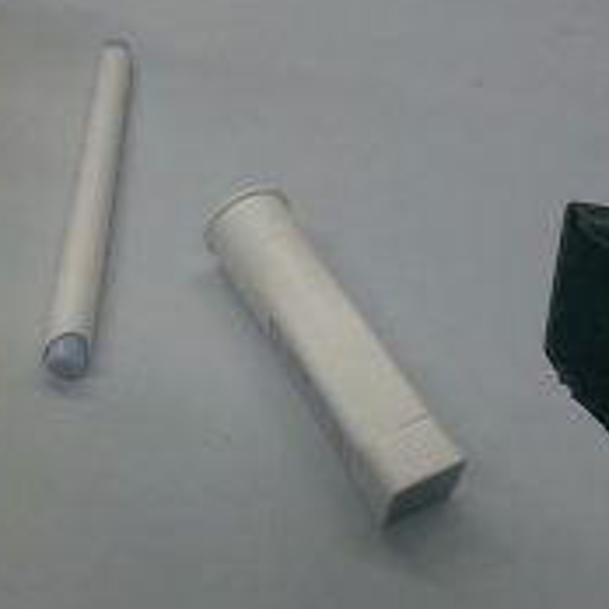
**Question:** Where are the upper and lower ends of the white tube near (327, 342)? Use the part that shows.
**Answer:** (229, 199) and (435, 500)

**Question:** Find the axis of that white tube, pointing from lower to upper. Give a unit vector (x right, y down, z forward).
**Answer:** (-0.49, -0.71, 0.51)

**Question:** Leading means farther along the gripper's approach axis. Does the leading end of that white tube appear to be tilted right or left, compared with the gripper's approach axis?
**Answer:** left

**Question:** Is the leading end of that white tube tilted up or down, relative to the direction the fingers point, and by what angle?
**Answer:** up by 26°

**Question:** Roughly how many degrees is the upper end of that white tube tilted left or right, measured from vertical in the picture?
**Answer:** left by 35°

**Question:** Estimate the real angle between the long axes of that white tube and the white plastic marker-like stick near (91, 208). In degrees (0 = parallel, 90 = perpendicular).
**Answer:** 25°

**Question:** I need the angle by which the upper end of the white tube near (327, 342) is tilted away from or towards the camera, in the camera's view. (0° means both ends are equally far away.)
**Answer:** away from the camera by 29°

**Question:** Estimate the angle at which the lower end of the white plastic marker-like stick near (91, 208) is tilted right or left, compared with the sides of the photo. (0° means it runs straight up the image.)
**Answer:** left by 9°

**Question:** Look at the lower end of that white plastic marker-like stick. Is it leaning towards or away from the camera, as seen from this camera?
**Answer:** towards the camera

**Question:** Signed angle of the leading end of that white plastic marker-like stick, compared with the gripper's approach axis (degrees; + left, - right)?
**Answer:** -2

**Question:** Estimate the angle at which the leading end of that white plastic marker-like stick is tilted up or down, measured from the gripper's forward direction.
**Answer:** up by 27°

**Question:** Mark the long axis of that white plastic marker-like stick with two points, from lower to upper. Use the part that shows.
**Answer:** (63, 377) and (119, 41)

